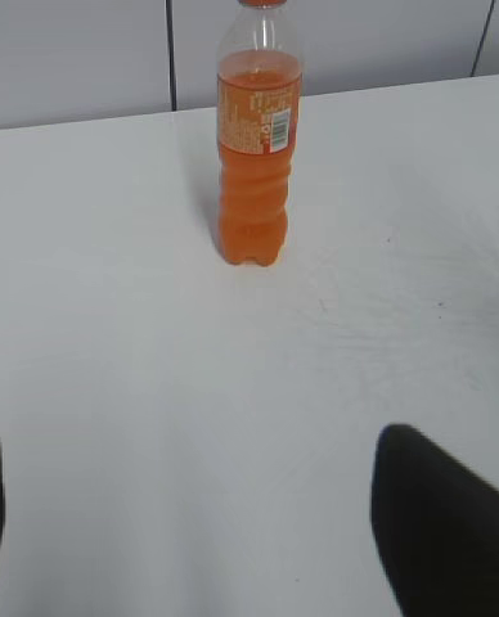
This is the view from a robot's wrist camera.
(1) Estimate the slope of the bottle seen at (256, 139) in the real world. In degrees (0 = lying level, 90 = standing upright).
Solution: 84 degrees.
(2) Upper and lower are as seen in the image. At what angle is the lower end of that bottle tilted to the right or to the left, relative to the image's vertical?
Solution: 2 degrees to the left.
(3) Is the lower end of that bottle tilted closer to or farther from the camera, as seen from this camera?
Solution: Farther from the camera.
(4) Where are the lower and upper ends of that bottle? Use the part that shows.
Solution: (253, 265) and (260, 0)
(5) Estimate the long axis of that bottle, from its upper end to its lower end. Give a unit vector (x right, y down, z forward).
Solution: x=-0.02, y=0.77, z=0.63
